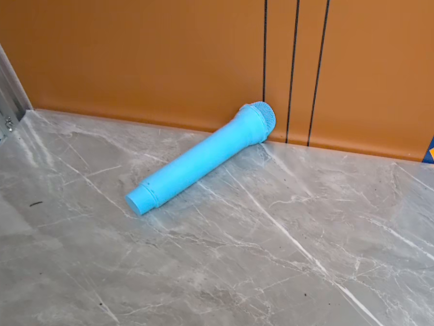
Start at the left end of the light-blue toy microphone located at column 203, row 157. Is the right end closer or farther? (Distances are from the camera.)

Farther

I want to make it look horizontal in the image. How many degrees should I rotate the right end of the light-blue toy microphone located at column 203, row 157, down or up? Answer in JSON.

{"turn": "down", "degrees": 35}

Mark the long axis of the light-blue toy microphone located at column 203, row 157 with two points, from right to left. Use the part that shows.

column 272, row 109 and column 131, row 208

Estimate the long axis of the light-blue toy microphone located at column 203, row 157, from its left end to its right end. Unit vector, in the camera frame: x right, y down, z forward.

x=0.72, y=-0.51, z=0.47

